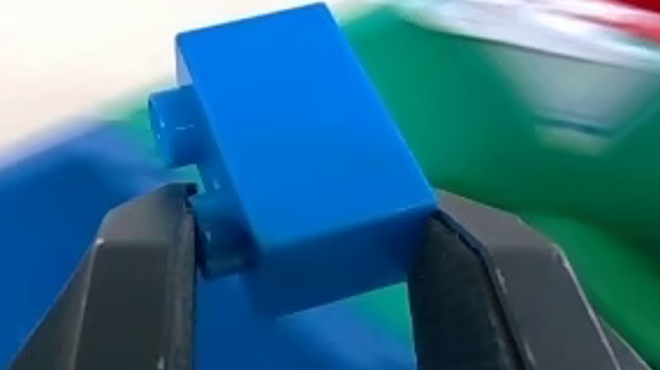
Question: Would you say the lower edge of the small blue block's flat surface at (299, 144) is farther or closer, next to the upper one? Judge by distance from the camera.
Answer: Closer.

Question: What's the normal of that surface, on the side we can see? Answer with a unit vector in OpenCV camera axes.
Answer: (0.01, -0.61, -0.79)

